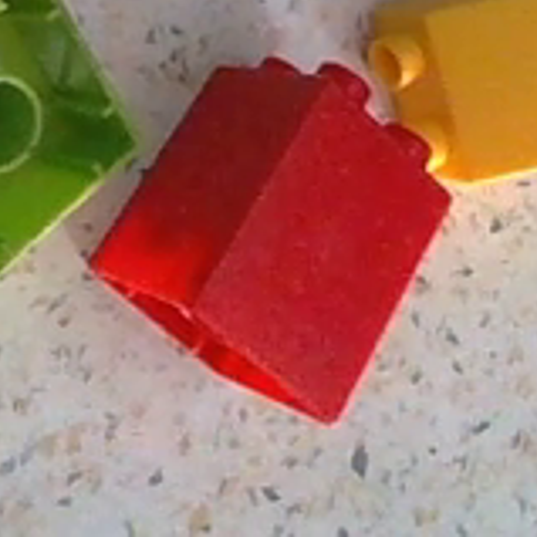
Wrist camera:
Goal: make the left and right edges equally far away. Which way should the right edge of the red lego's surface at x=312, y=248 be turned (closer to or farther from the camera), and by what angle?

Turn it closer to the camera by 35°.

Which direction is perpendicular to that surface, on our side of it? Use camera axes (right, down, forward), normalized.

x=0.54, y=0.15, z=-0.83

